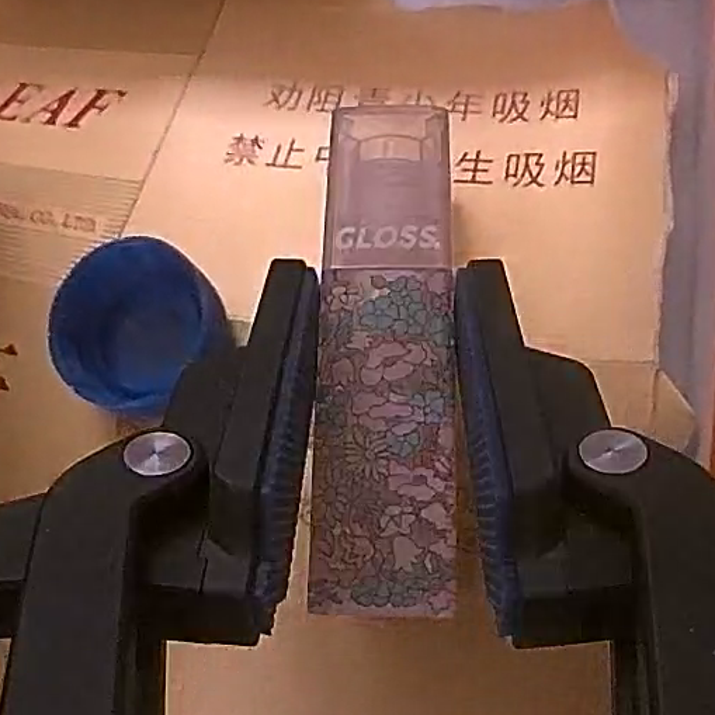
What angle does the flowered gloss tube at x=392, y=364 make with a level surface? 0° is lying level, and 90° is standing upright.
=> 1 deg.
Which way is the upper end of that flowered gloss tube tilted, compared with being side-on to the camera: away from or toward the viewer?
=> Away.
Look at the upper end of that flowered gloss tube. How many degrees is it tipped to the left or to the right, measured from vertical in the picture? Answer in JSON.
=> {"direction": "none", "degrees": 0}
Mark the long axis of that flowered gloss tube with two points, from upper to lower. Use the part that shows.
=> x=394, y=106 and x=390, y=620
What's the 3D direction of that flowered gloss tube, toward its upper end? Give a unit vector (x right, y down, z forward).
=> [0.03, -0.95, 0.32]
